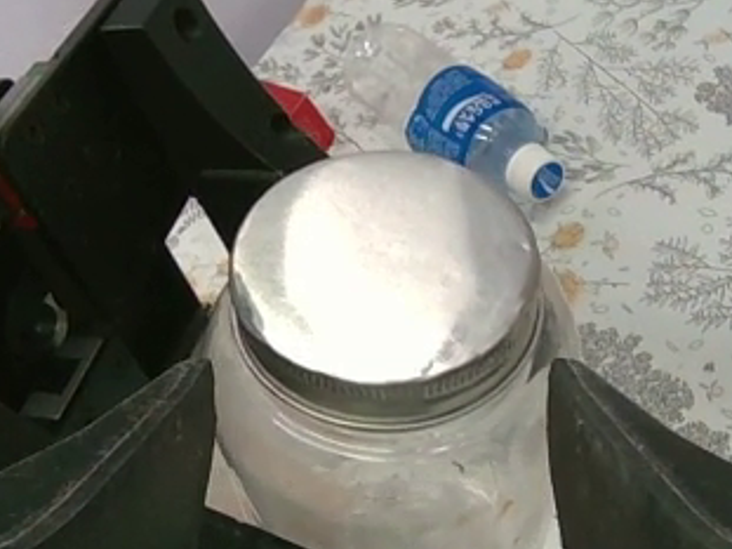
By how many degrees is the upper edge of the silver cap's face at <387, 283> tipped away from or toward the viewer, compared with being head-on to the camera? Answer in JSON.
{"direction": "away", "degrees": 38}
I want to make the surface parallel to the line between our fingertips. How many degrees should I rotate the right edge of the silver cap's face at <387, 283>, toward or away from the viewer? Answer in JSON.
{"turn": "away", "degrees": 3}
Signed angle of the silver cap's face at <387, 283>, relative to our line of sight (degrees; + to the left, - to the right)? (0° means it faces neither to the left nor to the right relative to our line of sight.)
4
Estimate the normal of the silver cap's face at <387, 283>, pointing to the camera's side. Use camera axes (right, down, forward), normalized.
[-0.07, -0.62, -0.78]
